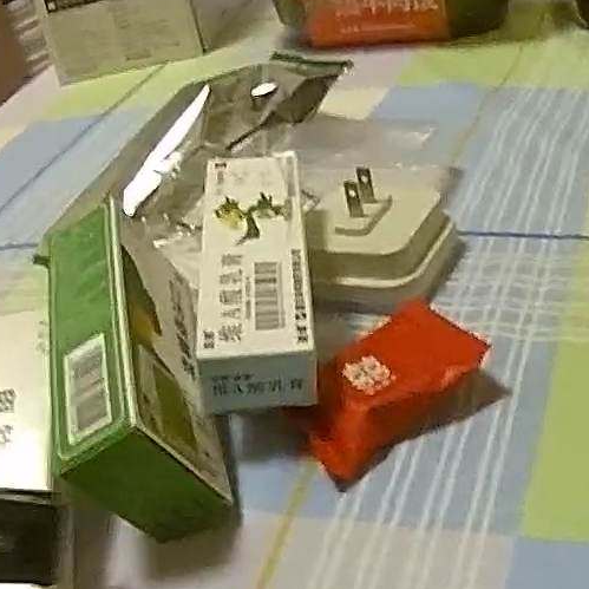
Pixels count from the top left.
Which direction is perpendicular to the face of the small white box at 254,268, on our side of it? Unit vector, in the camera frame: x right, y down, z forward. (-0.04, -0.77, -0.63)
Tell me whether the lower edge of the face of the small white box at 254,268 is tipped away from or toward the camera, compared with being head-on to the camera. Toward.
